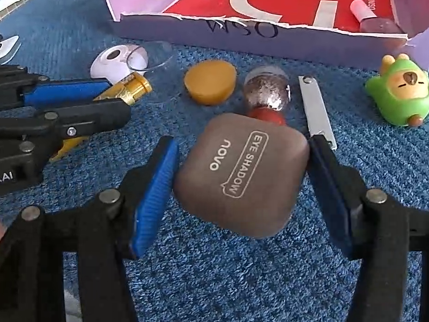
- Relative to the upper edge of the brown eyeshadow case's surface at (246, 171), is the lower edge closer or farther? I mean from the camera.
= Closer
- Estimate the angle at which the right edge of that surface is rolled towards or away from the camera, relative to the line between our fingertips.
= 8 deg towards
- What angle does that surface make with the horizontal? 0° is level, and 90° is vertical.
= 8 deg
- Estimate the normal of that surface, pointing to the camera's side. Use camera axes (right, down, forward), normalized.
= x=-0.22, y=-0.44, z=-0.87
